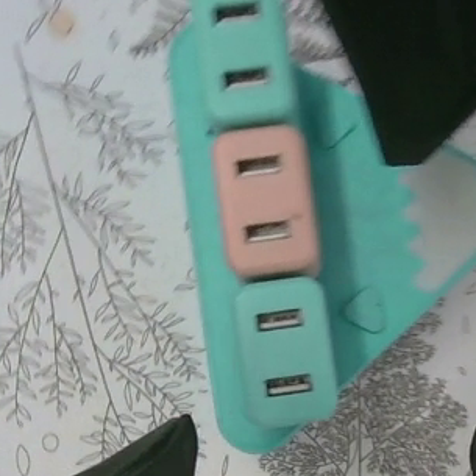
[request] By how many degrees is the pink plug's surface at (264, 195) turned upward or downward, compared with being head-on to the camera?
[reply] up by 13 degrees
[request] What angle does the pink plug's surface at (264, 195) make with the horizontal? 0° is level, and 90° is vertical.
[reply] 13 degrees
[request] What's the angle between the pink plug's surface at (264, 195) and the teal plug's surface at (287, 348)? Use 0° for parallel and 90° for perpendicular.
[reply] 4 degrees
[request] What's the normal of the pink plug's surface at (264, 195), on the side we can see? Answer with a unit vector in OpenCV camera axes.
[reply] x=-0.13, y=-0.16, z=-0.98
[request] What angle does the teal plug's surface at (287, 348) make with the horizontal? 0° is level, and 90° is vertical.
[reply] 13 degrees
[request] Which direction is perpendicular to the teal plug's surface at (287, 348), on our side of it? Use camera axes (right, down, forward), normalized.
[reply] x=-0.11, y=-0.09, z=-0.99
